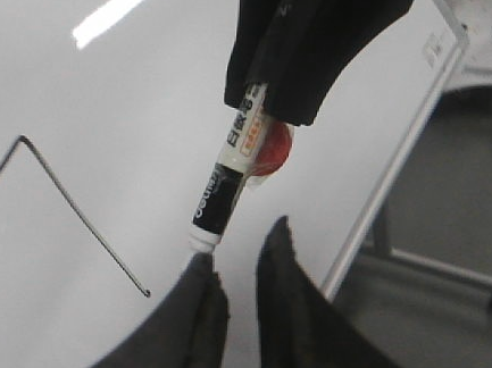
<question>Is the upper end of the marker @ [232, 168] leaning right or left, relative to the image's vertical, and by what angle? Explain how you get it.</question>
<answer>Ends: upper [267, 85]; lower [197, 252]
Result: 23 degrees right</answer>
